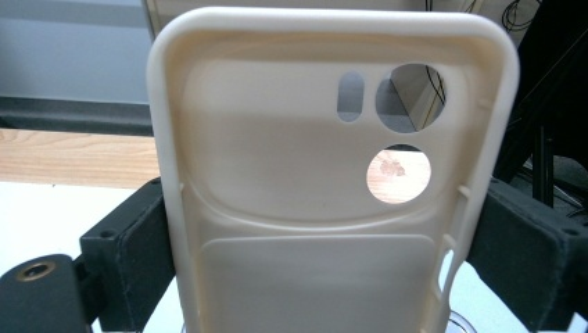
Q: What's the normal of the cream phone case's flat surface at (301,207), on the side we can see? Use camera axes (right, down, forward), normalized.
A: [0.00, 0.32, -0.95]
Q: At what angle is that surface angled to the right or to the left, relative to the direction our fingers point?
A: 0 degrees
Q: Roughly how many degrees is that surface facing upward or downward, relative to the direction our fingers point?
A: 0 degrees
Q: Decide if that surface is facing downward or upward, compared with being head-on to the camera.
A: down
